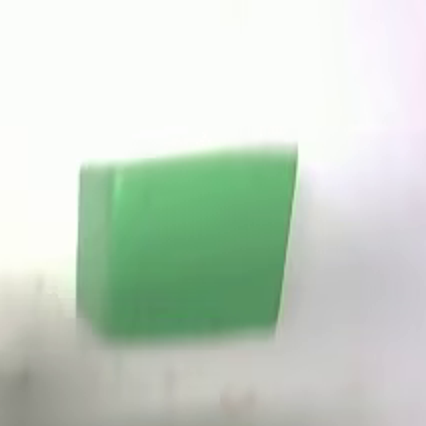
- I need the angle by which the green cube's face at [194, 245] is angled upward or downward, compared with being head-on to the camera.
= downward by 10 deg
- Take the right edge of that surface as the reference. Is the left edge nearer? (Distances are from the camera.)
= yes
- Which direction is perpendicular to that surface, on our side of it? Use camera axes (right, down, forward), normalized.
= [0.20, 0.14, -0.97]
